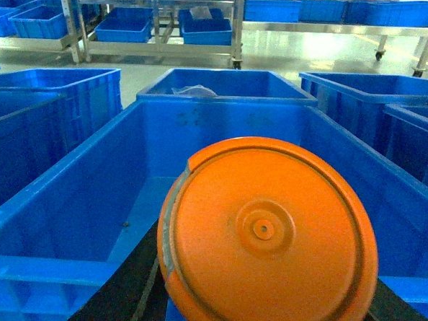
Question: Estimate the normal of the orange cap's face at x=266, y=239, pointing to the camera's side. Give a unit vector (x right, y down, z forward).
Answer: (-0.01, -0.21, -0.98)

